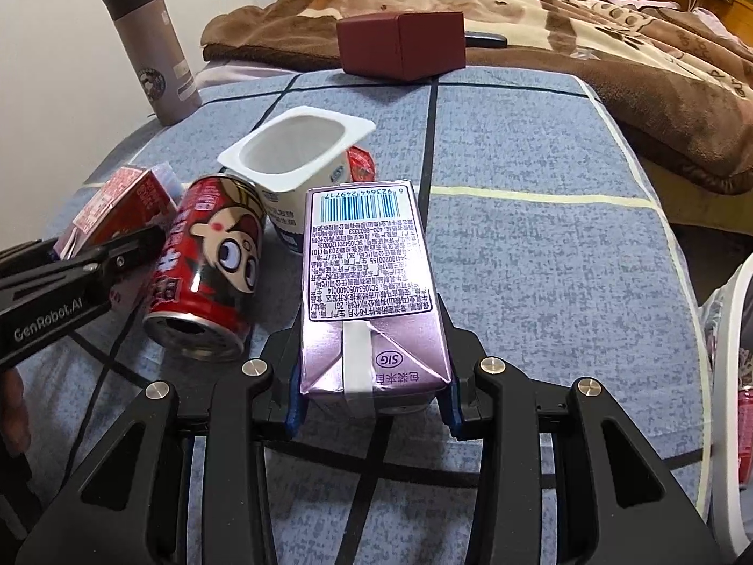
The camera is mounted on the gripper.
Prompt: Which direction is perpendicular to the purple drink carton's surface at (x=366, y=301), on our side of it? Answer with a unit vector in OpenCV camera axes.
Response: (-0.03, -0.46, -0.89)

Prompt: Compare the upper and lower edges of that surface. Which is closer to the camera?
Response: Lower.

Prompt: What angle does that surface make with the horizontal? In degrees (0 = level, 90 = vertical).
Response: 7°.

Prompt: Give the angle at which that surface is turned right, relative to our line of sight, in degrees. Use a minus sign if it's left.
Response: -3

